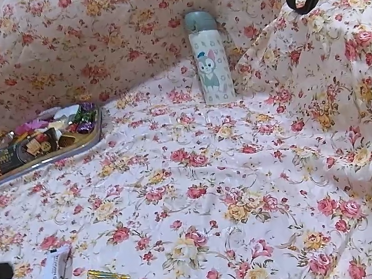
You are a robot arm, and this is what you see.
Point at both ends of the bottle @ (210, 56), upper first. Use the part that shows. (196, 9) and (220, 104)
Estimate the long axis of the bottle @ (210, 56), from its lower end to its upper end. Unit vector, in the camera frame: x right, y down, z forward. x=-0.16, y=-0.96, z=-0.25
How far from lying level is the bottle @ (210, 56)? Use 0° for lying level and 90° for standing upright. 70°
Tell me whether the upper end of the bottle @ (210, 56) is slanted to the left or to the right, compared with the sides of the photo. left
